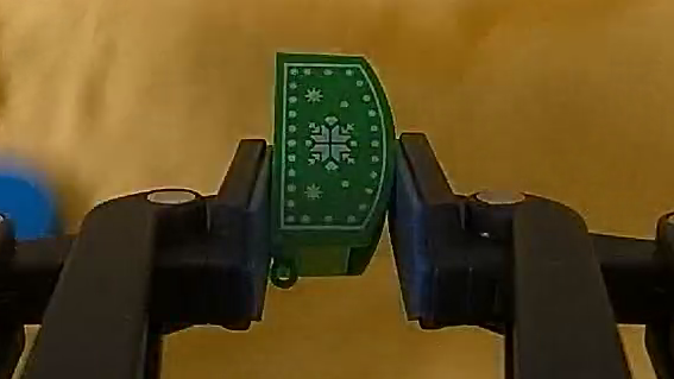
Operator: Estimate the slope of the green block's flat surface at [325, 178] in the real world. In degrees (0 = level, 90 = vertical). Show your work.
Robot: Normal (right, down, forward): x=-0.09, y=-0.58, z=-0.81
Up: x=-0.08, y=-0.46, z=-0.88
Result: 8 degrees
